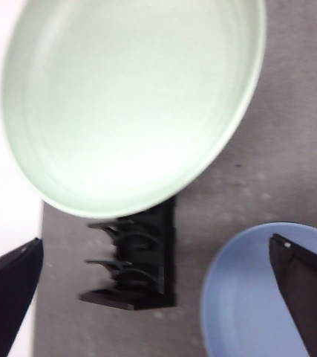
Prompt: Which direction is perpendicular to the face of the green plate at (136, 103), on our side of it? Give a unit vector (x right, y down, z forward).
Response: (-0.38, -0.14, -0.91)

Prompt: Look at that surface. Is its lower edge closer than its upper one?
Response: yes

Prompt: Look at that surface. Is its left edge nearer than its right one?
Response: no

